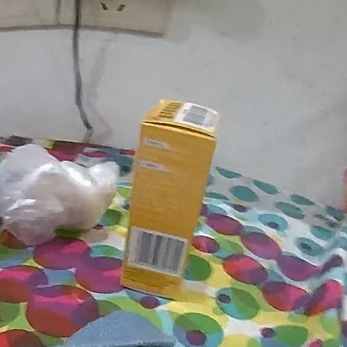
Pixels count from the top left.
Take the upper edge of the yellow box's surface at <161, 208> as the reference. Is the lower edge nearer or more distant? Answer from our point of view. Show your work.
Normal (right, down, forward): (-0.10, 0.37, -0.92)
Result: More distant
